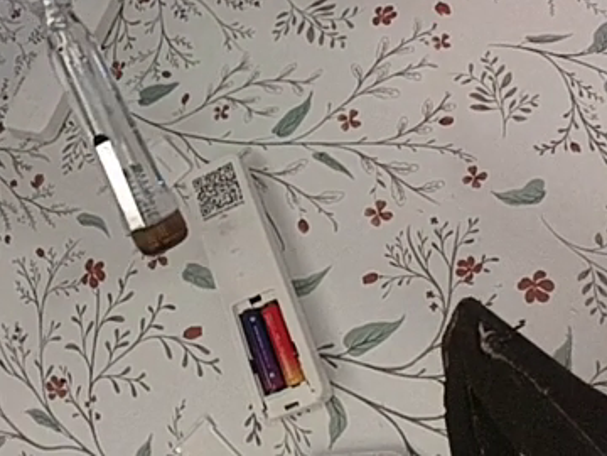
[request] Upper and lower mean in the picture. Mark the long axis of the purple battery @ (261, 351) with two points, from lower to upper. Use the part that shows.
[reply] (275, 392) and (248, 310)
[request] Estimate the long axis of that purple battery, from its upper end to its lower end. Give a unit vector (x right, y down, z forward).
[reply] [0.35, 0.83, -0.43]
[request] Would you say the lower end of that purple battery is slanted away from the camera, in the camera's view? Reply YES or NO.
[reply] NO
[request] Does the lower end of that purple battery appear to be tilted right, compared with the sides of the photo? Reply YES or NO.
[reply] YES
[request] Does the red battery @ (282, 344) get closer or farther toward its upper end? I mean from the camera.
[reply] Farther
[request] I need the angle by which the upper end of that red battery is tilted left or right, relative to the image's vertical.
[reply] Left by 20 deg
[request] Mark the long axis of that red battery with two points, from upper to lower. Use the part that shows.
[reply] (267, 303) and (297, 385)
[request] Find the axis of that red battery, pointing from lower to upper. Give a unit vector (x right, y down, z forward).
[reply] [-0.36, -0.83, 0.43]
